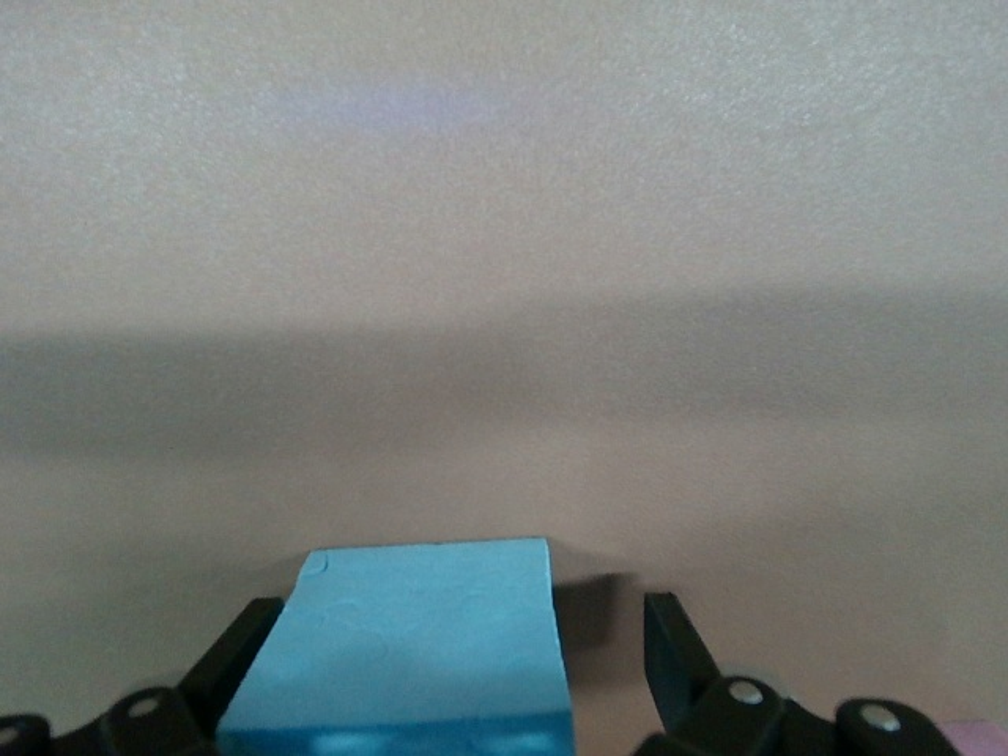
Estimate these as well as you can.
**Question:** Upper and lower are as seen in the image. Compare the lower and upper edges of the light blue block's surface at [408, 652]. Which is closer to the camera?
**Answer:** The lower edge

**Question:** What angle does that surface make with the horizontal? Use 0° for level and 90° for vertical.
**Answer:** 89 degrees

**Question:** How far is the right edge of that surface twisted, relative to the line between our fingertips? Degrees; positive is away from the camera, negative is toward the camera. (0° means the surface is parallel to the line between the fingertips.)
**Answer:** -2

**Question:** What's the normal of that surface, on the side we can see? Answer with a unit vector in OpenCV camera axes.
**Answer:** (-0.04, -0.97, -0.25)

